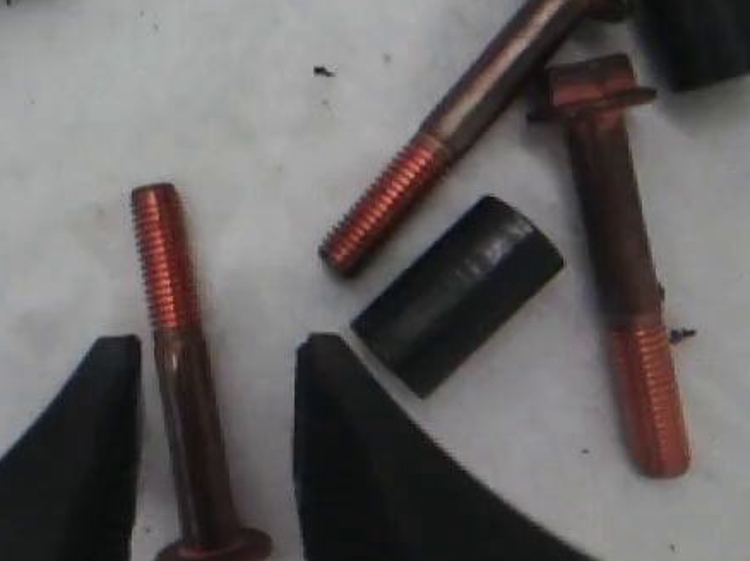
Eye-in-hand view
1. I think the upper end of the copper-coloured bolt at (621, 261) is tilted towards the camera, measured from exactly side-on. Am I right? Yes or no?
yes
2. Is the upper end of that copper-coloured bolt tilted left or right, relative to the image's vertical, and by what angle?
left by 12°
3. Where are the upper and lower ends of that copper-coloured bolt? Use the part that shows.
(578, 63) and (668, 476)
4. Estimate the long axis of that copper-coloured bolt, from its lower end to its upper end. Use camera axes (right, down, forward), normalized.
(-0.21, -0.96, -0.21)
